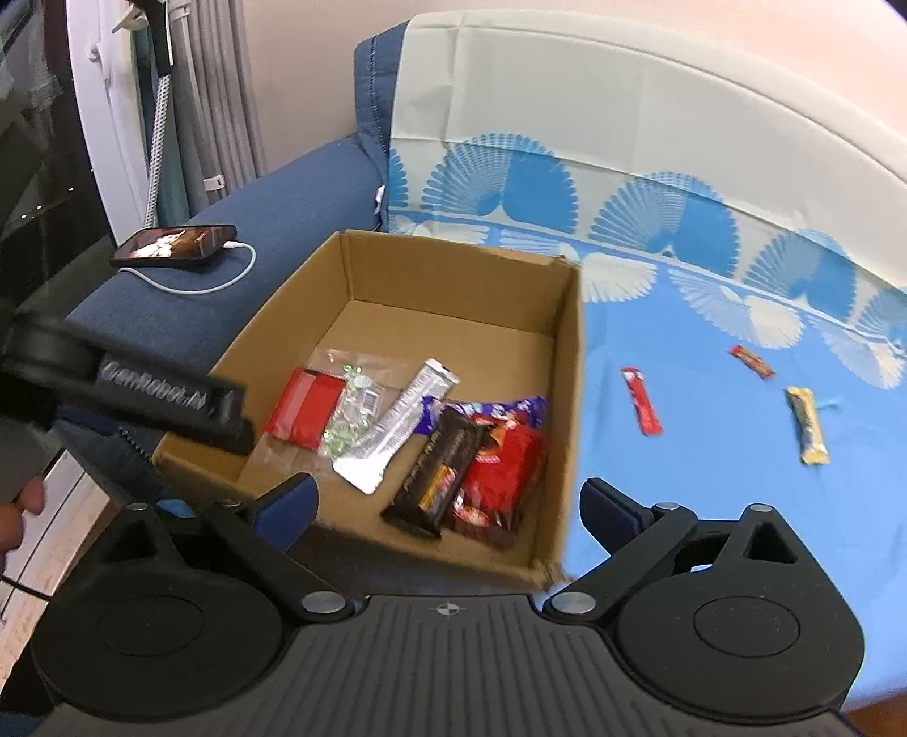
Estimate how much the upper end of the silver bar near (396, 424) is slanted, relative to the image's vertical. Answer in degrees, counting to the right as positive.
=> 37
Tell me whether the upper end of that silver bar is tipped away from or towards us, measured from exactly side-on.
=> Away
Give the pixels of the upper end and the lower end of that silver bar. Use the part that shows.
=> (442, 364) and (350, 484)
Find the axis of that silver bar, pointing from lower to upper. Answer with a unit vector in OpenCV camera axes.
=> x=0.45, y=-0.62, z=0.64
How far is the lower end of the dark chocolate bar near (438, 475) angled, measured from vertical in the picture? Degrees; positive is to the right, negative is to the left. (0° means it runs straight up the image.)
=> -29
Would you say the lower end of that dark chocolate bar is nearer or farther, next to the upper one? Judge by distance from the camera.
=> Nearer
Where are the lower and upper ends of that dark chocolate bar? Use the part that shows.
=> (405, 533) and (469, 416)
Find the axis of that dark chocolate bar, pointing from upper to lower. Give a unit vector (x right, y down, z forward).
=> x=-0.43, y=0.72, z=-0.55
